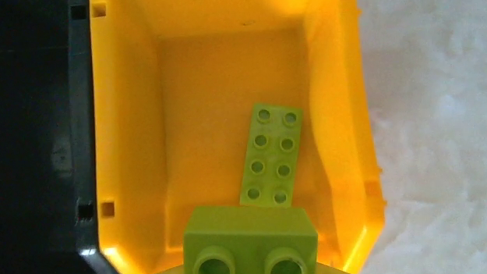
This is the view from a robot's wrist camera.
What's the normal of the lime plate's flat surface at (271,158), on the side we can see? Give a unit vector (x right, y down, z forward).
(-0.10, -0.17, -0.98)
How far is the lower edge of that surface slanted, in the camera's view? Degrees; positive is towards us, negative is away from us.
6
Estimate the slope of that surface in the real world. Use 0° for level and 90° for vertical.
6°.
